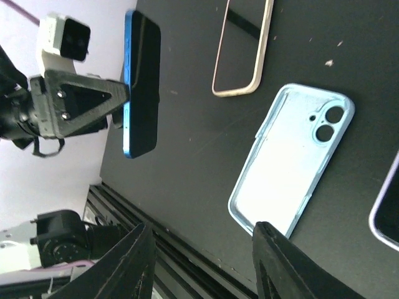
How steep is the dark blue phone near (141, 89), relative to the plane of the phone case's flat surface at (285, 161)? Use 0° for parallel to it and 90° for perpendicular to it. 15°.
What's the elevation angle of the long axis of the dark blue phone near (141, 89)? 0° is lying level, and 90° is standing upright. 15°.
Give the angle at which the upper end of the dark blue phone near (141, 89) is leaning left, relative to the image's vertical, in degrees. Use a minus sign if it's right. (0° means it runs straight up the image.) -1
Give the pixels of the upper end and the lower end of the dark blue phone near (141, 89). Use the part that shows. (142, 11) and (141, 157)
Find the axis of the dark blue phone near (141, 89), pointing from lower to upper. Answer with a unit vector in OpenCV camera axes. [0.06, -0.97, -0.24]
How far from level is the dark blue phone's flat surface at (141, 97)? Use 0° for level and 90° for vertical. 66°.
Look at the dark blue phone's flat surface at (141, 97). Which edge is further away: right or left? The right edge.
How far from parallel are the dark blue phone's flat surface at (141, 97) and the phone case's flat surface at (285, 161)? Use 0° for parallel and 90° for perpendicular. 66°.
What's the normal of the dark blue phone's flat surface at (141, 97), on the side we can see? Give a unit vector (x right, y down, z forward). [0.86, 0.18, -0.48]
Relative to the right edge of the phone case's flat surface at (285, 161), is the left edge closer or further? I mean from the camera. Further.
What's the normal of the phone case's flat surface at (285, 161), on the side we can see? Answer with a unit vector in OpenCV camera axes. [-0.77, -0.17, -0.61]
